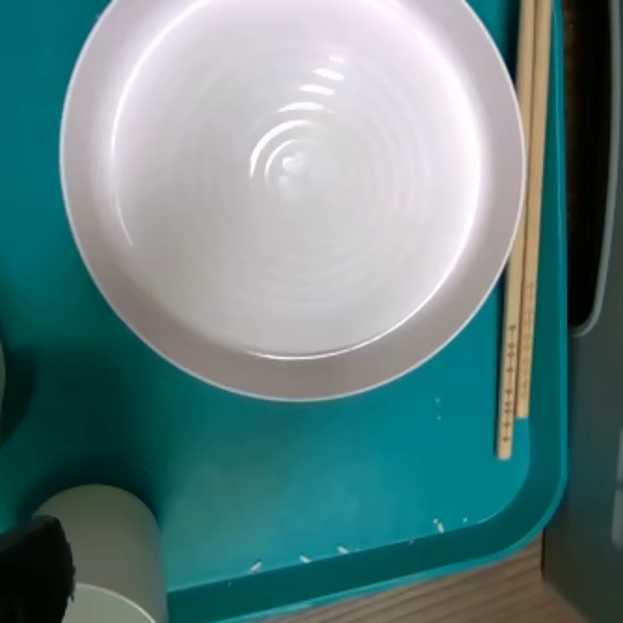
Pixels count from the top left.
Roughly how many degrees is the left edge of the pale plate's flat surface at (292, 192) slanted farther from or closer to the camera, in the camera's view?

8 deg closer to the camera

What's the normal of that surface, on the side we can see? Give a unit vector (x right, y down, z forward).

[0.17, 0.20, -0.97]

